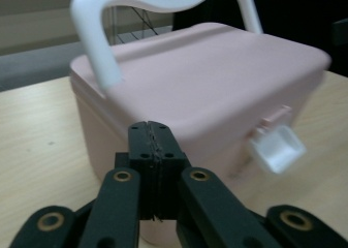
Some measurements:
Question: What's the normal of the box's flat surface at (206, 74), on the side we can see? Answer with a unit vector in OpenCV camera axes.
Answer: x=0.13, y=-0.76, z=-0.64

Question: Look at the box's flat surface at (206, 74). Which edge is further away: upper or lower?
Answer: upper

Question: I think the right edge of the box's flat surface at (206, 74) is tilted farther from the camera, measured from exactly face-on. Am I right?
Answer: yes

